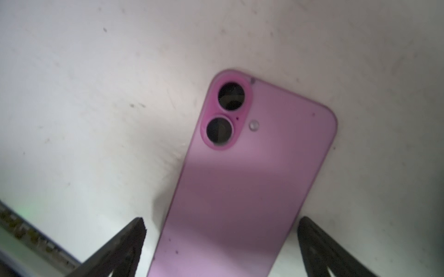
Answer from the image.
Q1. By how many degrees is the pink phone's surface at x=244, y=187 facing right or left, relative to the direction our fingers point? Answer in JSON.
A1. {"direction": "left", "degrees": 6}

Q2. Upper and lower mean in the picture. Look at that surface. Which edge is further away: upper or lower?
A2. The lower edge.

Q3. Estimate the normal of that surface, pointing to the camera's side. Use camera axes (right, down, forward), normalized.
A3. [-0.08, 0.16, -0.98]

